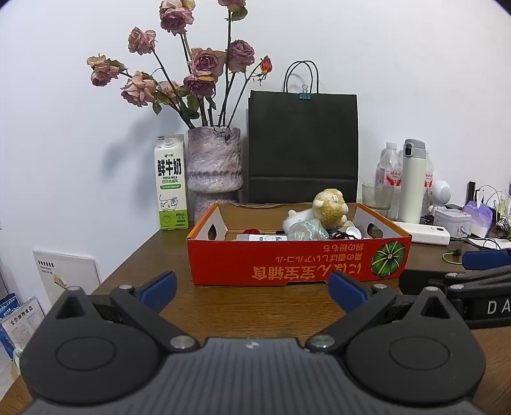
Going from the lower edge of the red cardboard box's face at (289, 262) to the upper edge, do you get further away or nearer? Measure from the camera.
nearer
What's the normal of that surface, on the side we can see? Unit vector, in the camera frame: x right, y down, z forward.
[-0.02, 0.29, -0.96]
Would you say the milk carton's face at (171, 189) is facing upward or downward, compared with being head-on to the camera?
downward
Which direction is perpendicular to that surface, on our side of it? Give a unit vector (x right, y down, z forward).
[0.19, 0.22, -0.96]
